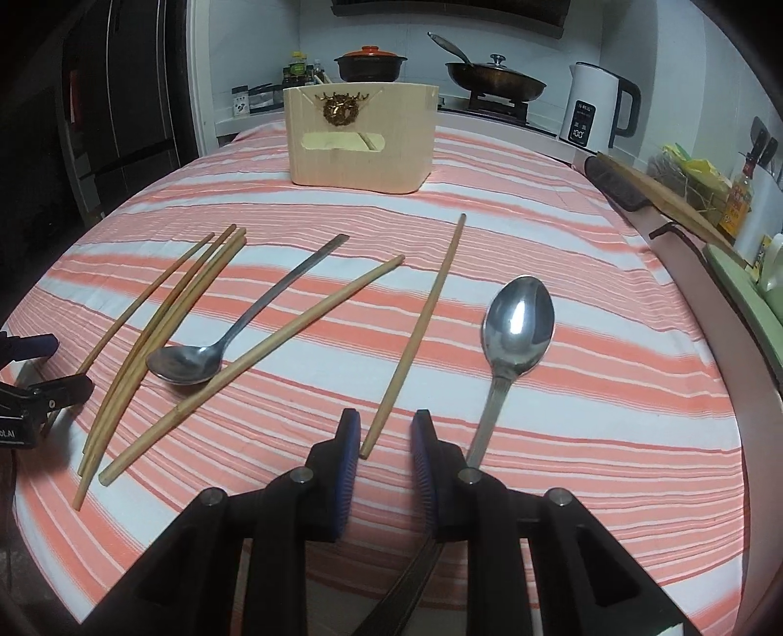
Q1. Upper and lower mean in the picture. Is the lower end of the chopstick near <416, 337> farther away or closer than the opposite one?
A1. Closer

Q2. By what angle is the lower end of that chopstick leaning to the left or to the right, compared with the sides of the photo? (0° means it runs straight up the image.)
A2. 23 deg to the left

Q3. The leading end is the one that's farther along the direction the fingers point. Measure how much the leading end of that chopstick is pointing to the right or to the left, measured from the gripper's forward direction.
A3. 25 deg to the right

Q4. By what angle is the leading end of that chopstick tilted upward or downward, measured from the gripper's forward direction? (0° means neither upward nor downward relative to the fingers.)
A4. 33 deg upward

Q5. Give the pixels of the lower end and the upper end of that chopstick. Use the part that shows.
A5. <362, 458> and <466, 214>

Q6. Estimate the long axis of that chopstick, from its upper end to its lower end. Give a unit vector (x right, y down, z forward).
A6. [-0.35, 0.65, -0.68]

